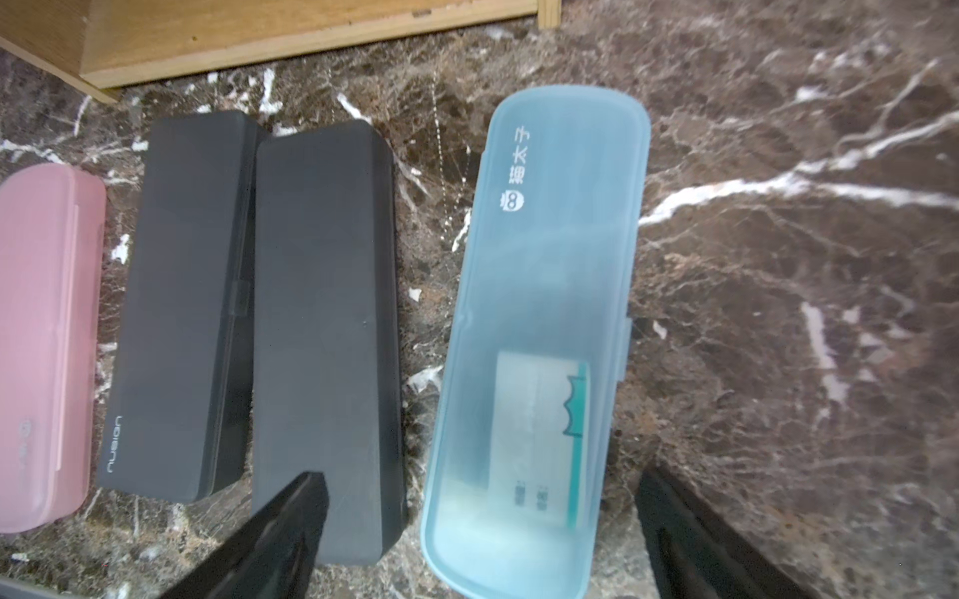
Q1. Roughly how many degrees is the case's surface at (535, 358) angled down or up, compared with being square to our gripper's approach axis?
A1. 33° up

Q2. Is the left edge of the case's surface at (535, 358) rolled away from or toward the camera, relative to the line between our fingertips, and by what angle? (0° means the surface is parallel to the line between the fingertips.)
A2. 12° away

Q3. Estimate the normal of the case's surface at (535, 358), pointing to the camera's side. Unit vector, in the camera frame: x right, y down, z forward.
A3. x=-0.19, y=-0.12, z=-0.97

